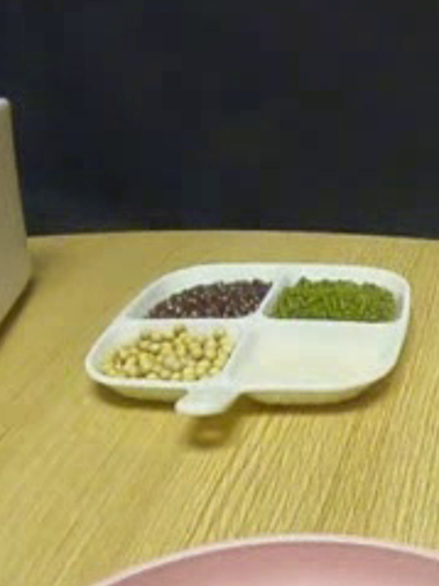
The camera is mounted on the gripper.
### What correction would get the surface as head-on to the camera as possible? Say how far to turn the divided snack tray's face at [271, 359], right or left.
turn it 5 degrees right

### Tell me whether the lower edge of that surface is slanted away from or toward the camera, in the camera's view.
toward the camera

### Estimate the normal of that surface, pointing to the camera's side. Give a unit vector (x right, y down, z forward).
[-0.07, -0.91, -0.40]

